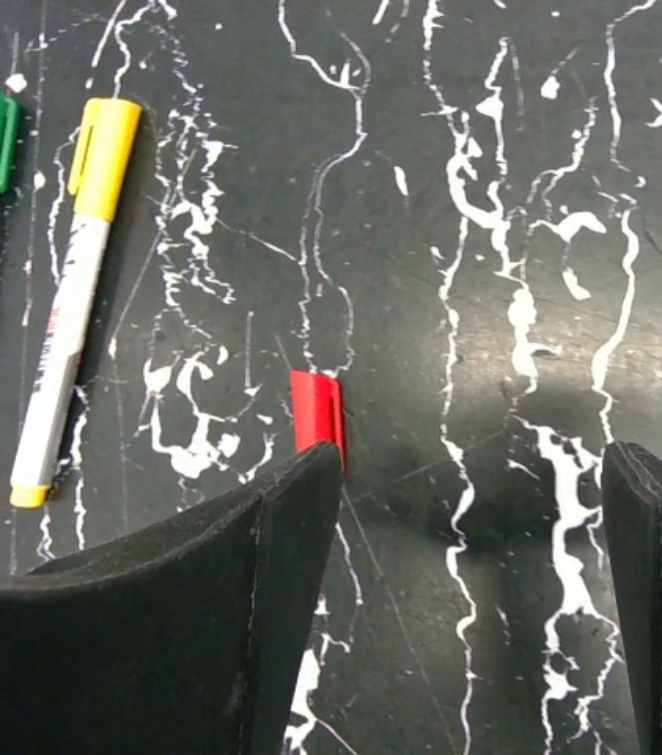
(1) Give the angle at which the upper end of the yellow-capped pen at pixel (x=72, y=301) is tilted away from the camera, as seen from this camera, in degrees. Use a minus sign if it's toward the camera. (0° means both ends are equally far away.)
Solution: 0
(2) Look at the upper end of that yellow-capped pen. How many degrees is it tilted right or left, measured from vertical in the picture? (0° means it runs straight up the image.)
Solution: 12 degrees right
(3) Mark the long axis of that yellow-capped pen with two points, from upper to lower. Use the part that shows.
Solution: (x=116, y=95) and (x=29, y=507)
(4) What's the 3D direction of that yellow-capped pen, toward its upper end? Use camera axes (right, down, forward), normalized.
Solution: x=0.20, y=-0.98, z=-0.04
